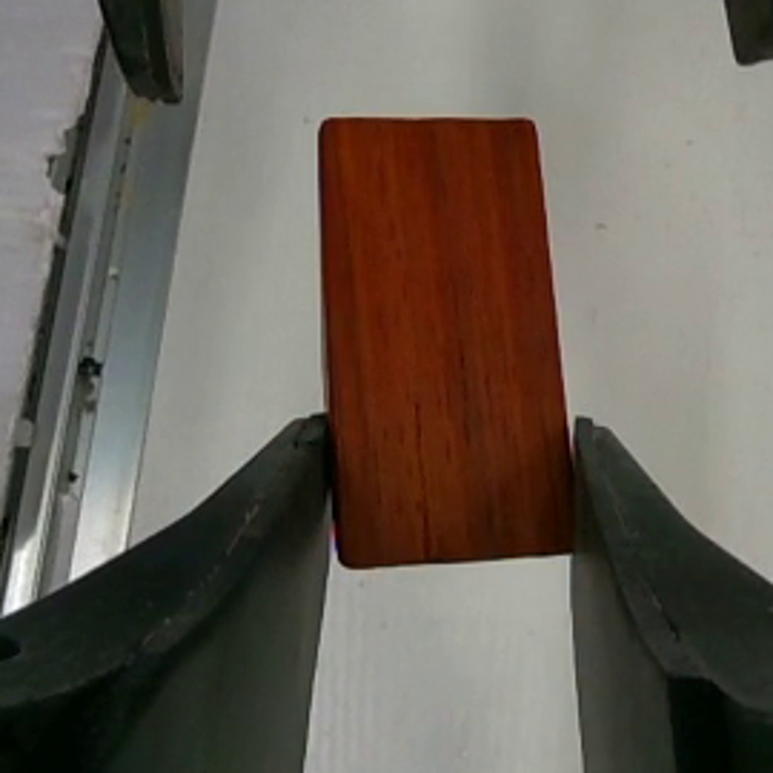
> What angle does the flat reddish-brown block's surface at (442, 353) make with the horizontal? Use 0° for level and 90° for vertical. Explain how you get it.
Normal (right, down, forward): (0.06, -0.26, -0.96)
Up: (-0.11, -0.24, -0.97)
Result: 10 degrees
